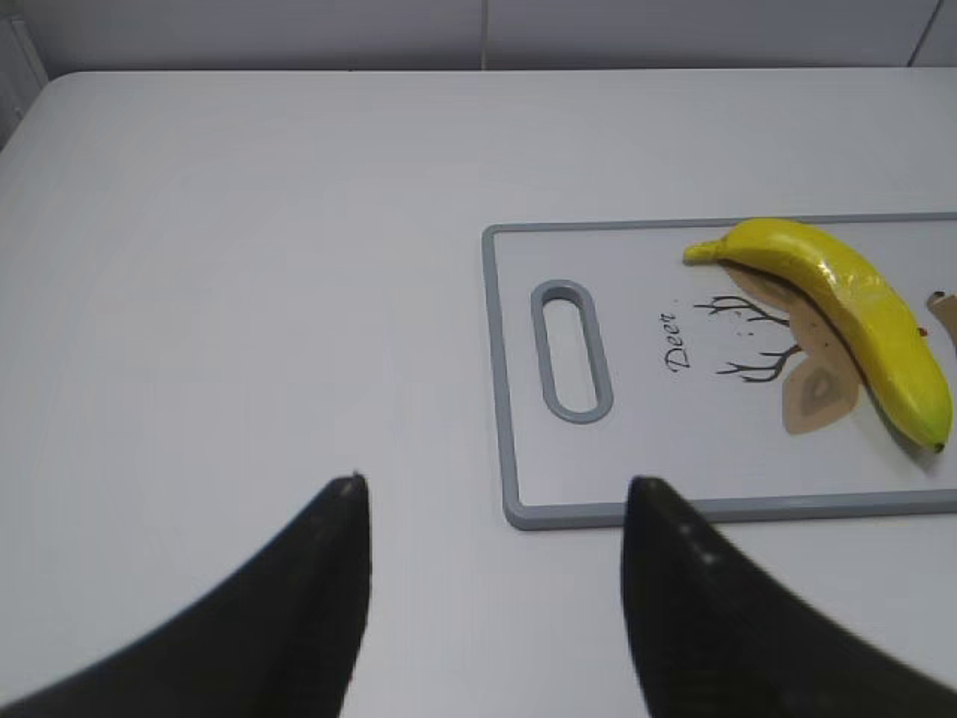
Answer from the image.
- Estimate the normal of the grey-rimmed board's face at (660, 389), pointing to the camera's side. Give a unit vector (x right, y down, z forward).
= [-0.01, -0.64, -0.77]
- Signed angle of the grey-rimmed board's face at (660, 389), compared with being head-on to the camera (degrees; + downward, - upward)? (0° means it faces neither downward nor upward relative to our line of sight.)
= -38
